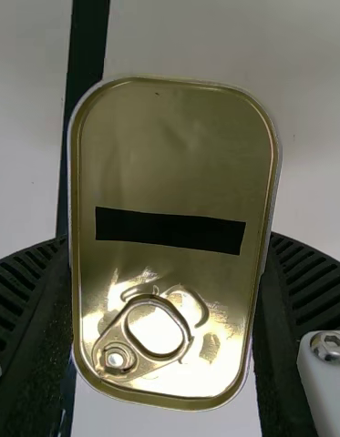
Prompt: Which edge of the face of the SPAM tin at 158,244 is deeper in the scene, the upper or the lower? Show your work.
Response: Normal (right, down, forward): x=-0.12, y=0.18, z=-0.98
Result: lower

